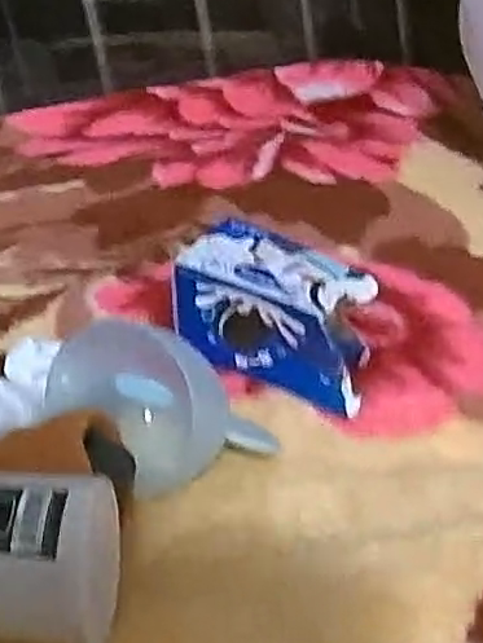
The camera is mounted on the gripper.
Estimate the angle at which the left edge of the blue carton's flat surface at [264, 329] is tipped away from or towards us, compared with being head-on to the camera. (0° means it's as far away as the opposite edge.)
Away by 28 degrees.
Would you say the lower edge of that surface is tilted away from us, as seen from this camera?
Yes.
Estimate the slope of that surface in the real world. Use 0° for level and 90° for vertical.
83 degrees.
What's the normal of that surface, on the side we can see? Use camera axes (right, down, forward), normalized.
[-0.43, 0.49, -0.76]
